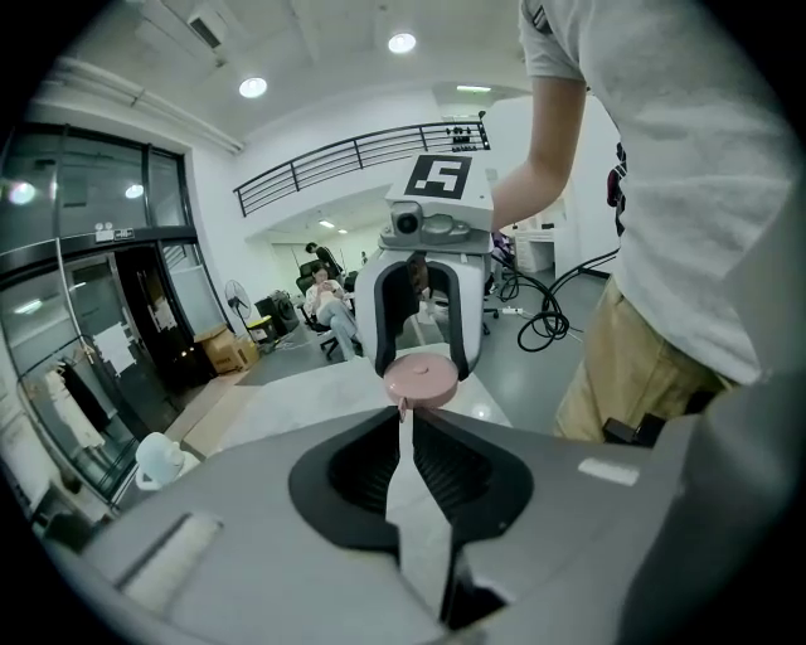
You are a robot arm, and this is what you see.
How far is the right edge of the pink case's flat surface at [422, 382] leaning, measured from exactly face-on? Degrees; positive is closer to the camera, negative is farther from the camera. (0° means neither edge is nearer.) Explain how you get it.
Normal (right, down, forward): (-0.16, -0.83, -0.53)
Result: 7

